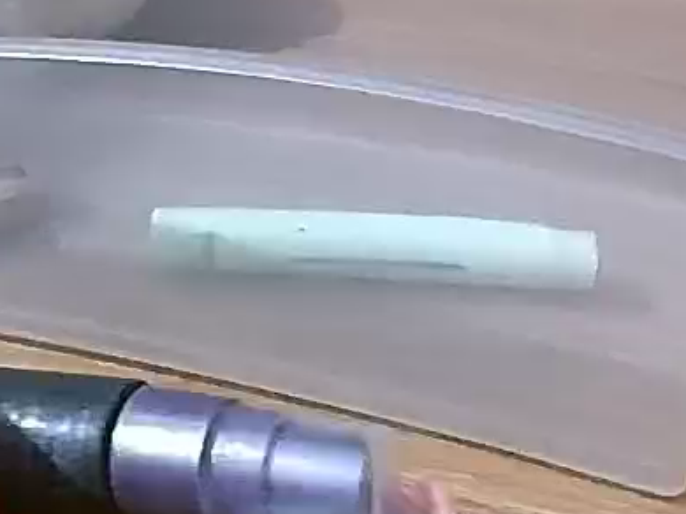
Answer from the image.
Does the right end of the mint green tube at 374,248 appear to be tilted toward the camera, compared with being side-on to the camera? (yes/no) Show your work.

Ends: right 599,267; left 148,239
Axis, left to right (right, down, forward): (0.94, 0.05, -0.34)
Result: Yes

